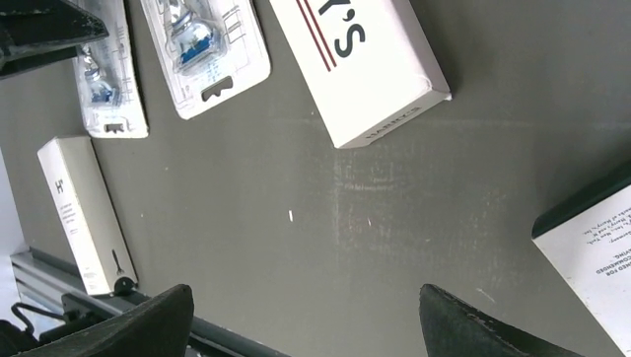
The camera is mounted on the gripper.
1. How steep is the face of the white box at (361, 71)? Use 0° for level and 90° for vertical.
1°
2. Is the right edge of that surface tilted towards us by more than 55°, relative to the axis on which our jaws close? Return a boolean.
false
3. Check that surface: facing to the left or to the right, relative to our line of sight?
left
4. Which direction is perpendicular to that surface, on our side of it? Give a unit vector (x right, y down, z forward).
(-0.56, 0.14, -0.81)
